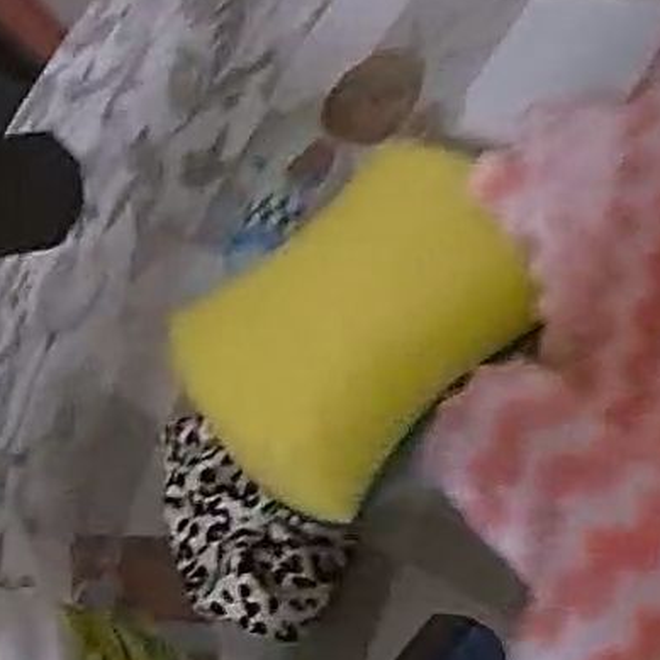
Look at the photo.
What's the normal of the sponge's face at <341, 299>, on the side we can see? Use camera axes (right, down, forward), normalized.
[-0.40, -0.62, -0.68]
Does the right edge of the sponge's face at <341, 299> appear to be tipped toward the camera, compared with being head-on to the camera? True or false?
true
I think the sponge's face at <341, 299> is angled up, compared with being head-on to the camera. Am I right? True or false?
true
